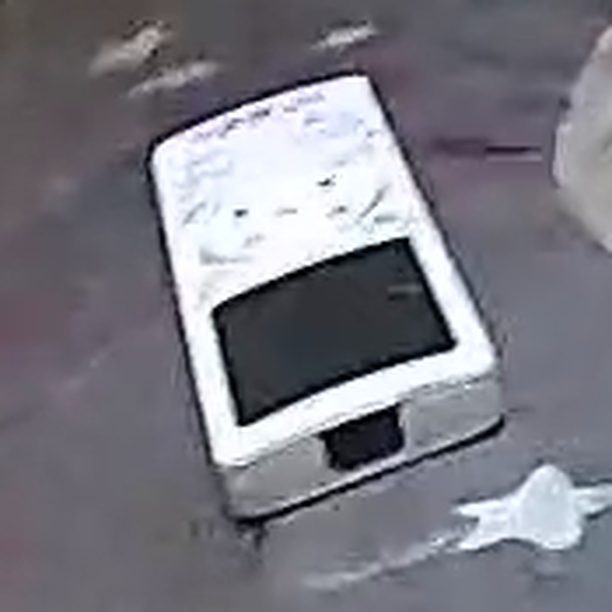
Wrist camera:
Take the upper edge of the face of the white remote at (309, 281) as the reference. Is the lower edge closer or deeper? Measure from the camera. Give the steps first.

Normal (right, down, forward): [-0.26, -0.88, -0.38]
Result: closer

